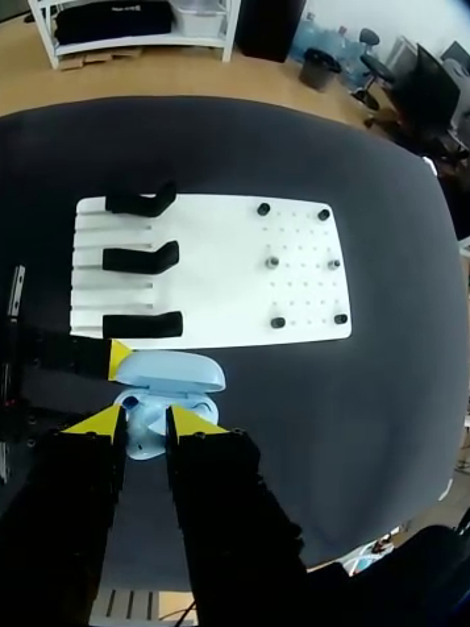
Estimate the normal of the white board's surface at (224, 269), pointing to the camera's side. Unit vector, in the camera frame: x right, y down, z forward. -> x=0.27, y=-0.12, z=-0.96
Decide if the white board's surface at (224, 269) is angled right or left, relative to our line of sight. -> right
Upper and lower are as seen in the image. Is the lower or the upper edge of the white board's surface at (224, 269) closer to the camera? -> lower
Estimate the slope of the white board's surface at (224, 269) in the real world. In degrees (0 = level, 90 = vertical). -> 1°
